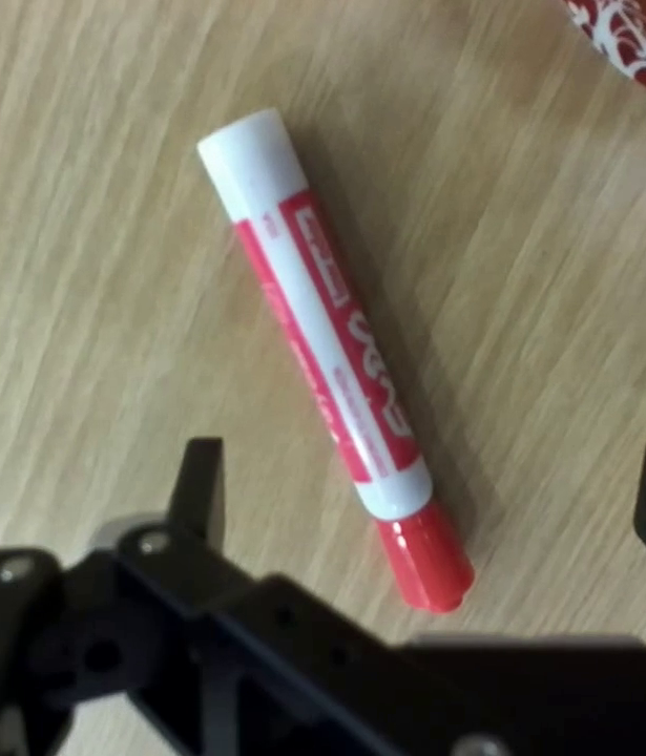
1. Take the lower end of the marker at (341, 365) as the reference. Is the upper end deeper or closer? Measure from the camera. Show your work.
Ends: upper (231, 124); lower (453, 609)
Axis, lower to upper (right, down, forward): (-0.41, -0.88, -0.24)
Result: closer
